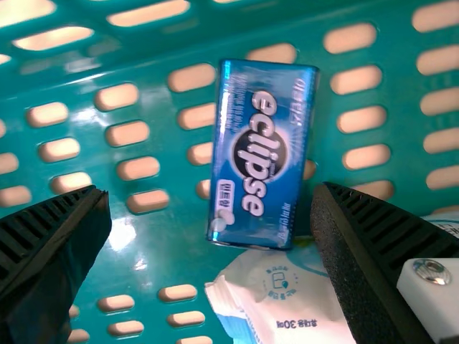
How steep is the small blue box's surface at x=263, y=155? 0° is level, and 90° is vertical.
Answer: 2 deg.
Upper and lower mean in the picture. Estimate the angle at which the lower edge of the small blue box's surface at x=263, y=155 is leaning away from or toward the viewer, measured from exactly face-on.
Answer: Away by 11 deg.
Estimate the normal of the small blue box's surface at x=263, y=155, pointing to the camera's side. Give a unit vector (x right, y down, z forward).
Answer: (-0.10, 0.26, -0.96)
